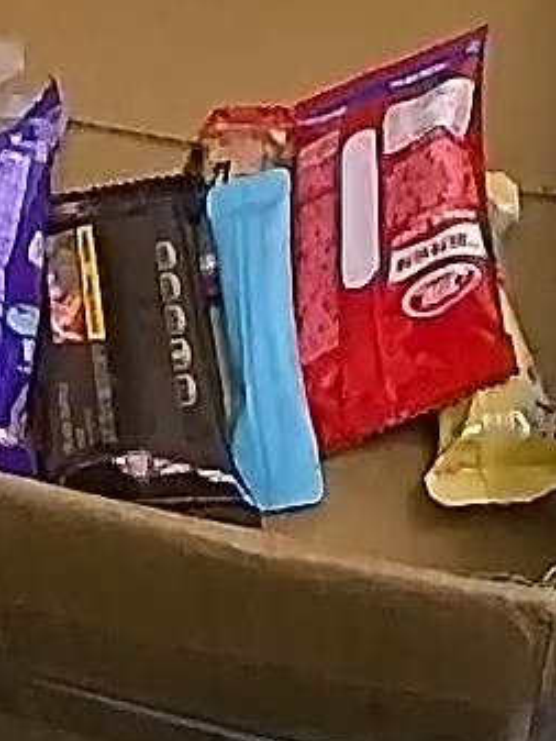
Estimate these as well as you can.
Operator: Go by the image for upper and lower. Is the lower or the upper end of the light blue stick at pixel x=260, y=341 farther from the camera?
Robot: The upper end
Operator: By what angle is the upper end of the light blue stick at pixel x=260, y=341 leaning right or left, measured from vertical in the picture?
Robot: Left by 6°
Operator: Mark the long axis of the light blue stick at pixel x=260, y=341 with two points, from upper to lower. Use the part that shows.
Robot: x=243, y=169 and x=277, y=513
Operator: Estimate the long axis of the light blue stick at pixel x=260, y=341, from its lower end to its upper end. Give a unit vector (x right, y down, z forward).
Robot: (-0.08, -0.78, 0.62)
